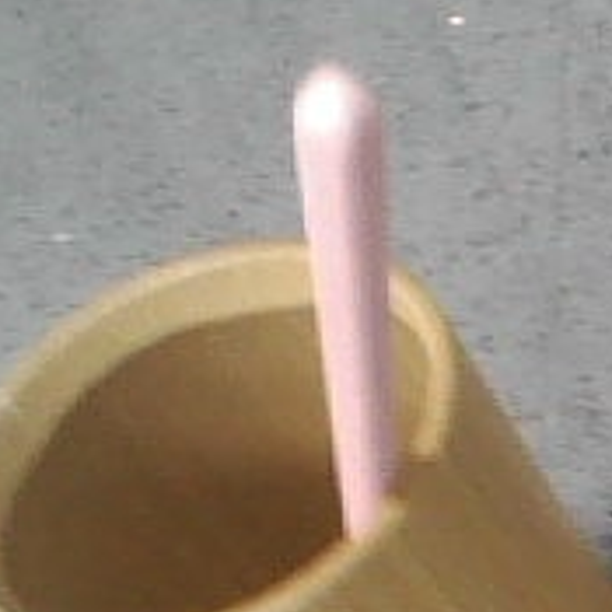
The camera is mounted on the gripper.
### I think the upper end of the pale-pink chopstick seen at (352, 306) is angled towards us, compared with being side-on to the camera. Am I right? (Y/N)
Y

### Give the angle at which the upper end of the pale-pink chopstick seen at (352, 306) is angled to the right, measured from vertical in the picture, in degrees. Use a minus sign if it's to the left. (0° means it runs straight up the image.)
-4

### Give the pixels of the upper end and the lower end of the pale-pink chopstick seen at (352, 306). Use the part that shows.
(334, 64) and (369, 535)

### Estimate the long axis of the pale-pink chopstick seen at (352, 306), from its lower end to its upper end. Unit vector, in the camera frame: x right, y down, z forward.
[-0.04, -0.64, -0.77]

